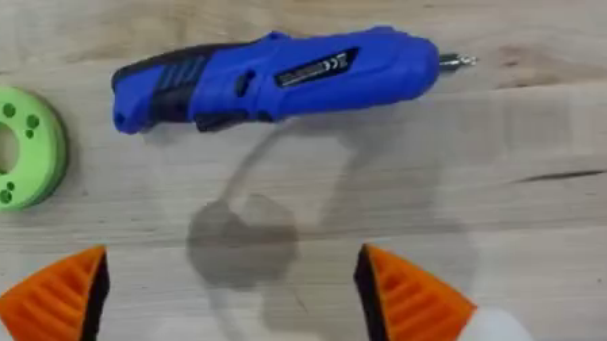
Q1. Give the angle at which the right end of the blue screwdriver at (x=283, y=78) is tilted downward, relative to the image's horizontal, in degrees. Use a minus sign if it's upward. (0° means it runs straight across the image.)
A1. -6

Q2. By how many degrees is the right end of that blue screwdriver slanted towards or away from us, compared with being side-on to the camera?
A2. 6° towards us

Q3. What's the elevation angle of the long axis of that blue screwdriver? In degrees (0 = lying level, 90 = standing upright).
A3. 4°

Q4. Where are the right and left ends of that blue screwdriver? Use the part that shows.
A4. (x=475, y=58) and (x=109, y=96)

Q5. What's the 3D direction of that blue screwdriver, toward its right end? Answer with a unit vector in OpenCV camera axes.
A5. x=1.00, y=-0.05, z=-0.06

